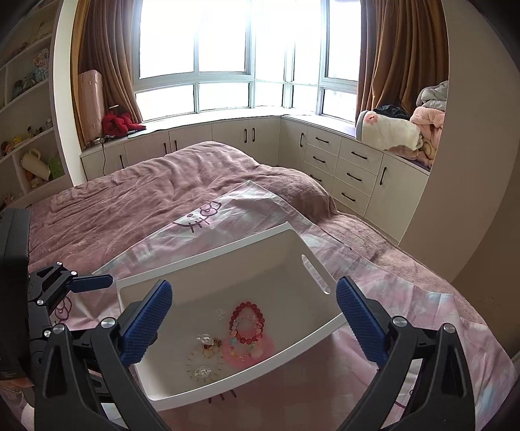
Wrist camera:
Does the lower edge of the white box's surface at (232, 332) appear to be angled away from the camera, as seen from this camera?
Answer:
No.
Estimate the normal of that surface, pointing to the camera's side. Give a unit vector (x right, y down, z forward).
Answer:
x=0.06, y=-0.74, z=-0.67
